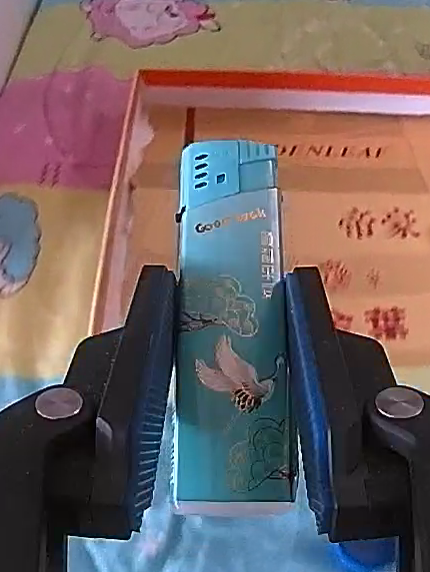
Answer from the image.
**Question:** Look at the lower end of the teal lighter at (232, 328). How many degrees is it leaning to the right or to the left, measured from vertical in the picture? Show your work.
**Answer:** Ends: lower (233, 514); upper (232, 140)
Result: 0°

